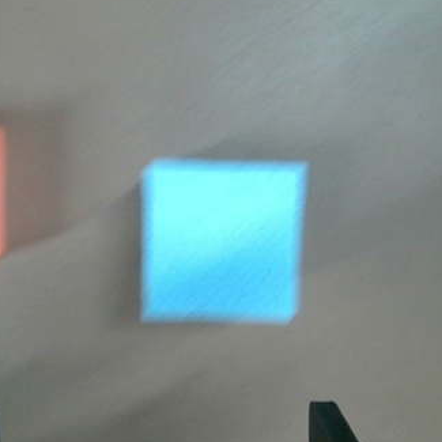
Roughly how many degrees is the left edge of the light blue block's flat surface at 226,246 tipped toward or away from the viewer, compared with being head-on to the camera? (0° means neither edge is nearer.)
toward by 3°
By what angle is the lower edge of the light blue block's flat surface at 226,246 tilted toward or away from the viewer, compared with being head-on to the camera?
away by 8°
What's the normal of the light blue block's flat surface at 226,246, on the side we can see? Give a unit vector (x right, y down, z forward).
x=0.04, y=0.09, z=-1.00
